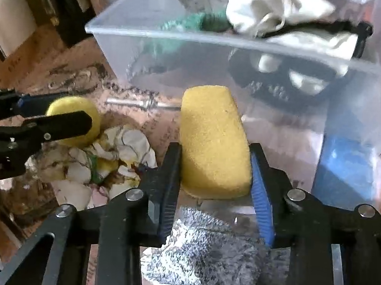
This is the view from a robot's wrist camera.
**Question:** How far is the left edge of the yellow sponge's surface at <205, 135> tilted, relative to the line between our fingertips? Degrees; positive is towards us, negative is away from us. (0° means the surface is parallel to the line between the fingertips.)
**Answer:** -4

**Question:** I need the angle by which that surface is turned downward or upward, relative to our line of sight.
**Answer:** 37° up.

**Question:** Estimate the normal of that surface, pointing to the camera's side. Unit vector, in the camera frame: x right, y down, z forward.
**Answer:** (-0.13, -0.58, -0.81)

